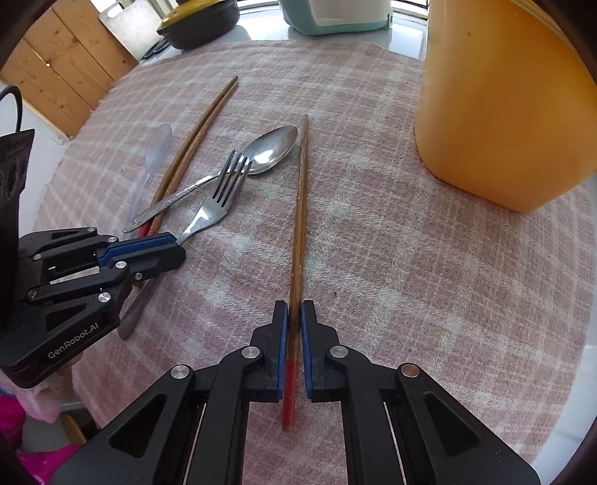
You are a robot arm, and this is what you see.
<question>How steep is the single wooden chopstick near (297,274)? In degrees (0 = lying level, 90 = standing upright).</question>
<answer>3 degrees</answer>
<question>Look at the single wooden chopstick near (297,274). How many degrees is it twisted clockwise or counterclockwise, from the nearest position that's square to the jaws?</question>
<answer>4 degrees clockwise</answer>
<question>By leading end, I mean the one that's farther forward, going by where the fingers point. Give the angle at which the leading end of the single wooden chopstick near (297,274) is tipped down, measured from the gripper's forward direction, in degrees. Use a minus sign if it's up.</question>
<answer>-58</answer>
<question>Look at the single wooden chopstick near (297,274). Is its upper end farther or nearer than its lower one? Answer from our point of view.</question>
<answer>farther</answer>
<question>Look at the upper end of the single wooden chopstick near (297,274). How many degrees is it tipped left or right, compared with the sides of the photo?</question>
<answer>3 degrees right</answer>
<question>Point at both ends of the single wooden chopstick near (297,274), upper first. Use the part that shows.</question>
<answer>(305,114) and (288,431)</answer>
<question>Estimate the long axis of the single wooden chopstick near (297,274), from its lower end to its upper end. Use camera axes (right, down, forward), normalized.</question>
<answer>x=0.05, y=-0.95, z=0.31</answer>
